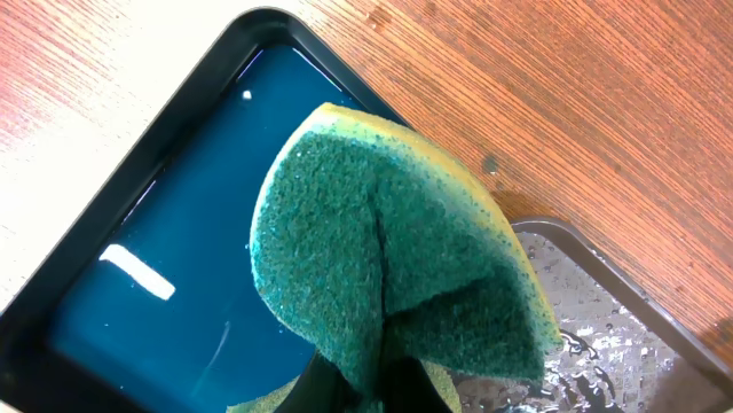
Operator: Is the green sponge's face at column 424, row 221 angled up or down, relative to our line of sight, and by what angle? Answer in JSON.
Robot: {"direction": "down", "degrees": 2}
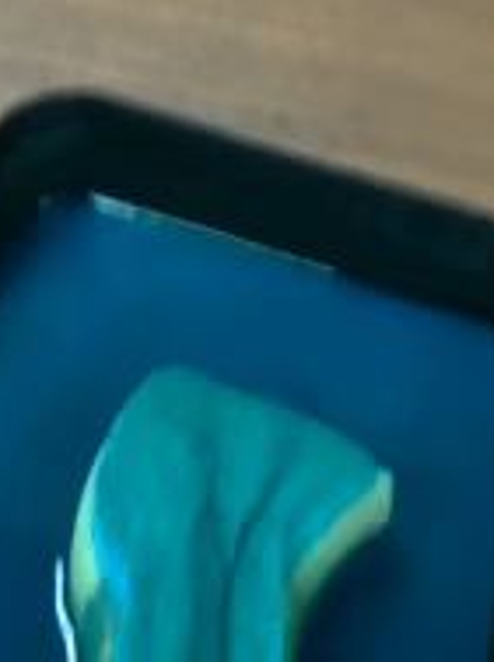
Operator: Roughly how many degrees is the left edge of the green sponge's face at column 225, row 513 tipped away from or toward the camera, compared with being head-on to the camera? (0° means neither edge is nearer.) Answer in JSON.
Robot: {"direction": "toward", "degrees": 5}
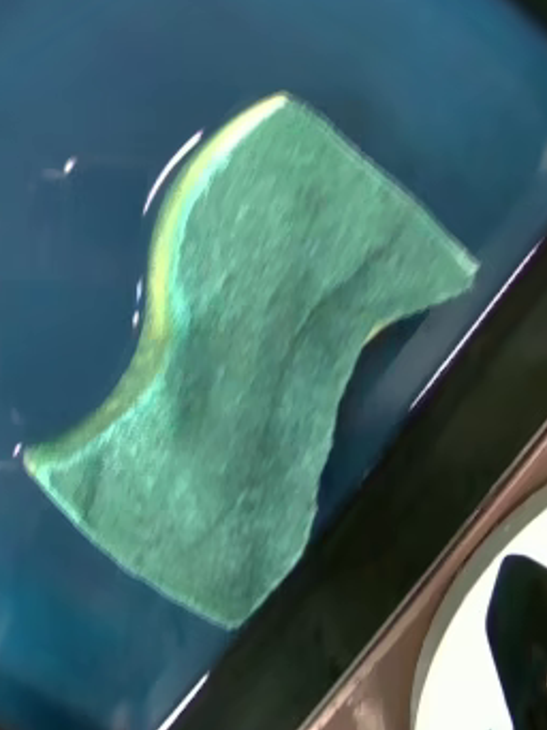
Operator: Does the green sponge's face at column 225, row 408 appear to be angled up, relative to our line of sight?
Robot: nope
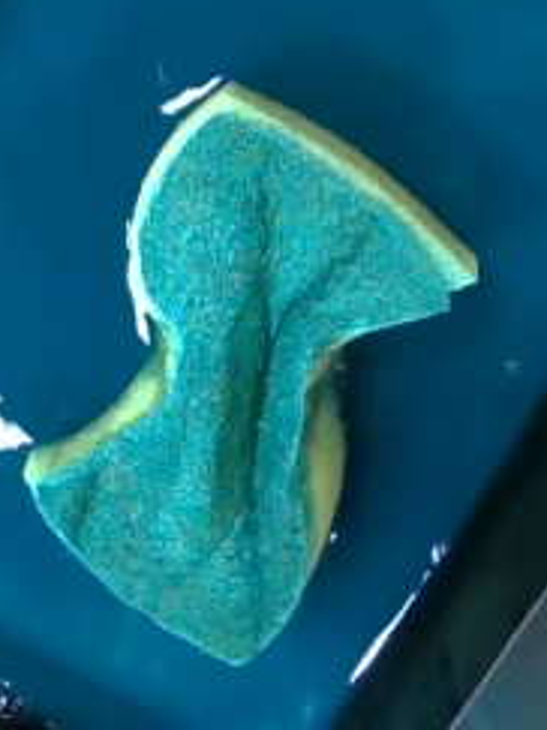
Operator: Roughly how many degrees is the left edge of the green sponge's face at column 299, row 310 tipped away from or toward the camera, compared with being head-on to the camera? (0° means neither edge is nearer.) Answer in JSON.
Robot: {"direction": "away", "degrees": 1}
